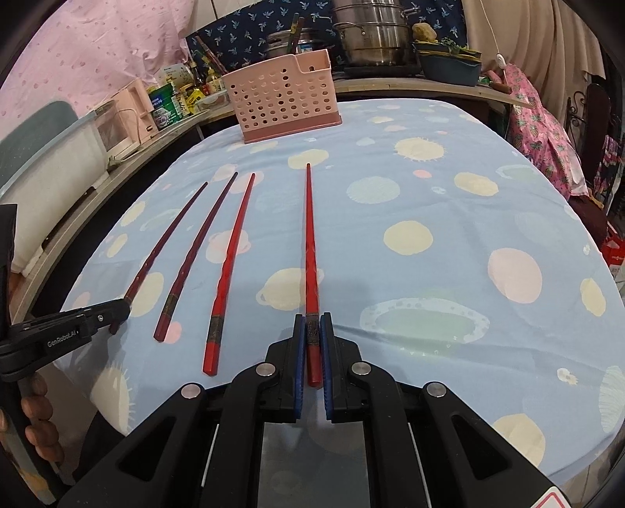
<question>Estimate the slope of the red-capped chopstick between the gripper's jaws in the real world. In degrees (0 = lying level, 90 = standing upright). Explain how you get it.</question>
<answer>Ends: lower <314, 387>; upper <308, 163>
Axis, upper to lower (right, down, forward): [0.02, 0.68, -0.74]
Up: [-0.21, -0.68, -0.70]
Result: 3°.</answer>
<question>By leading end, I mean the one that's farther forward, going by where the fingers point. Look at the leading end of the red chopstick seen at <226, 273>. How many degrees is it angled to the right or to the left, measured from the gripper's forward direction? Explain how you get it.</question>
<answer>Ends: upper <253, 173>; lower <209, 375>
Axis, lower to upper (right, down, forward): [-0.06, -0.70, 0.72]
Fingers: [0.00, -0.22, 0.98]
Result: 5° to the left.</answer>
